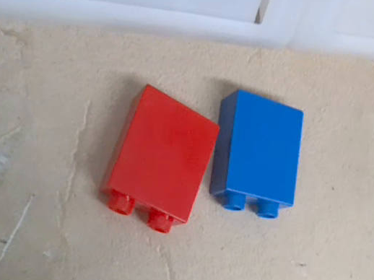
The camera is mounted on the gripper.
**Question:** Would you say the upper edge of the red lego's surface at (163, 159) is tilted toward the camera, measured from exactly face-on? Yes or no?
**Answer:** No

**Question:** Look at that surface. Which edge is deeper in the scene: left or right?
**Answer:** Right

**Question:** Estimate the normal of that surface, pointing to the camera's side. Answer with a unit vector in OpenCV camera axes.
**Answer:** [0.34, -0.22, -0.91]

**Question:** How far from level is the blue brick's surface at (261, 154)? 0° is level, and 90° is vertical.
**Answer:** 2 deg

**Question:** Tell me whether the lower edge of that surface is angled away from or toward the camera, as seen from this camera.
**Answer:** Toward

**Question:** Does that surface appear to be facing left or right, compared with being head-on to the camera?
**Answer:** Right

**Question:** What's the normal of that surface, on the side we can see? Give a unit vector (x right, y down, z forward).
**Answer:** [0.33, -0.22, -0.92]

